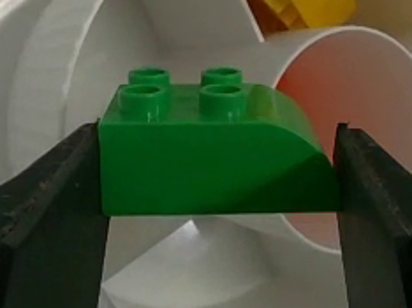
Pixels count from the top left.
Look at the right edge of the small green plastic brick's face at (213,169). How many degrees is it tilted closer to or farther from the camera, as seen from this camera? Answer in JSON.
{"direction": "closer", "degrees": 5}
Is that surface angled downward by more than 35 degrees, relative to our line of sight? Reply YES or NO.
NO
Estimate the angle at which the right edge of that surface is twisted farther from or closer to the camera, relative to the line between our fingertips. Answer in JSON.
{"direction": "closer", "degrees": 2}
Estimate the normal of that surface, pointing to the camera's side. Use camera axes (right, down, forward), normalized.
(-0.10, 0.32, -0.94)
